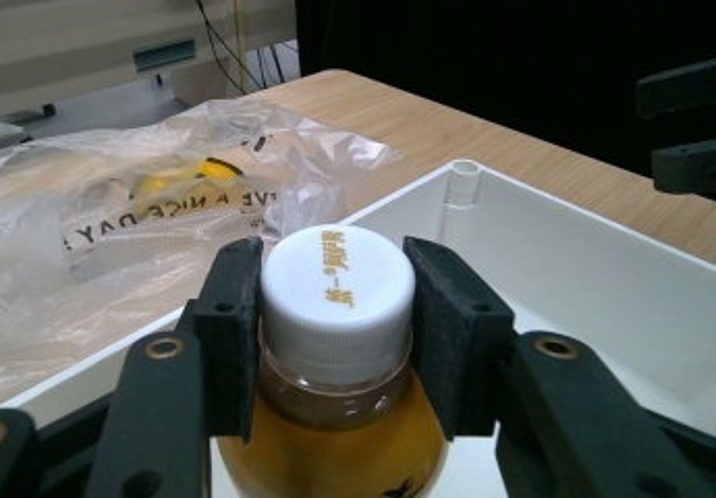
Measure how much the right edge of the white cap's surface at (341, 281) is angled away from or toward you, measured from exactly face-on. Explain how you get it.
Normal (right, down, forward): [0.11, -0.78, -0.61]
Result: 8° away from me.
